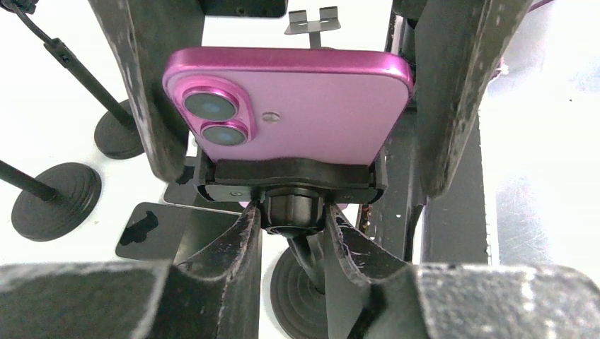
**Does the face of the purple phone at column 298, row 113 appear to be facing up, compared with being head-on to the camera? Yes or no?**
No.

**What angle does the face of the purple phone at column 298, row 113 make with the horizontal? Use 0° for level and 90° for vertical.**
85°.

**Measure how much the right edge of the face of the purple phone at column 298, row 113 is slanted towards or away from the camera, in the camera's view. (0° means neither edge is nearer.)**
Towards by 2°.

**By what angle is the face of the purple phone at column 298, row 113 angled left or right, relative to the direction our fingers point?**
Left by 1°.

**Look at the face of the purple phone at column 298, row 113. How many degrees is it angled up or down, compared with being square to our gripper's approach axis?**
Down by 13°.

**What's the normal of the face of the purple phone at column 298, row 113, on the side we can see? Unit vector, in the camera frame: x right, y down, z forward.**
[-0.02, 0.90, -0.44]

